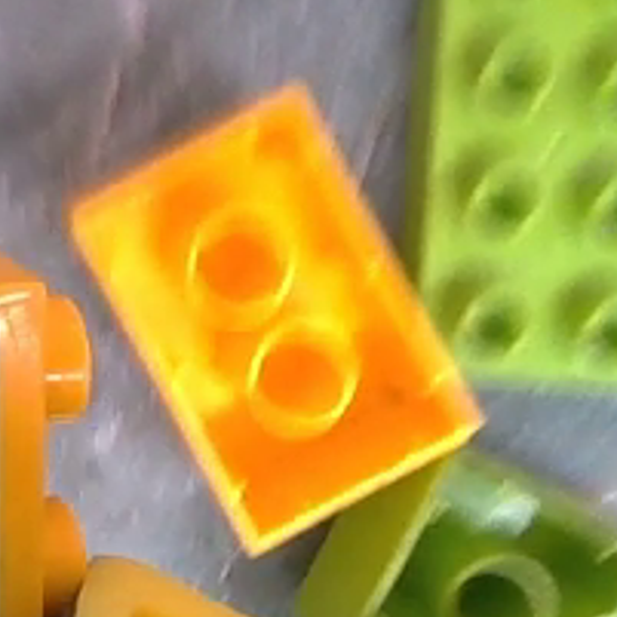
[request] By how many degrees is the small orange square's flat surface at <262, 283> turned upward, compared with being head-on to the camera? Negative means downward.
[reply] -8
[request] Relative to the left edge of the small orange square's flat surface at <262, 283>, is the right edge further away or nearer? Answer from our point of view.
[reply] further away
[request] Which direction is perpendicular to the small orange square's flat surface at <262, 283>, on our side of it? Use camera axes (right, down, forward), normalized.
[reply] (0.27, 0.15, -0.95)
